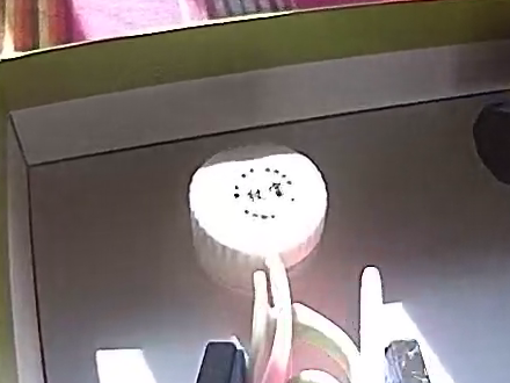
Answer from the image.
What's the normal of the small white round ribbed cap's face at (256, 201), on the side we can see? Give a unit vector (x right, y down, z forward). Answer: (0.04, -0.52, -0.85)
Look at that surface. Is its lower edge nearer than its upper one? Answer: yes
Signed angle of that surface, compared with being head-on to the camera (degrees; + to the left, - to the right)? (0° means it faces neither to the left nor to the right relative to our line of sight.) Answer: -2
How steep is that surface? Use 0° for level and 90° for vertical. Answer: 4 deg
